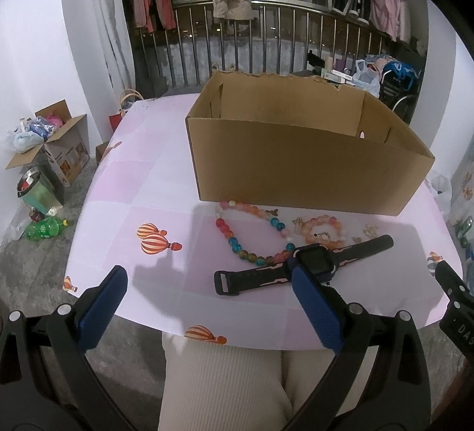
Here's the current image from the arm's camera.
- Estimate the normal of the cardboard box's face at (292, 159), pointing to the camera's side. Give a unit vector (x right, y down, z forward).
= [-0.09, 0.78, -0.62]
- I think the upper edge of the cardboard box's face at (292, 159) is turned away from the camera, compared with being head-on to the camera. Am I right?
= No.
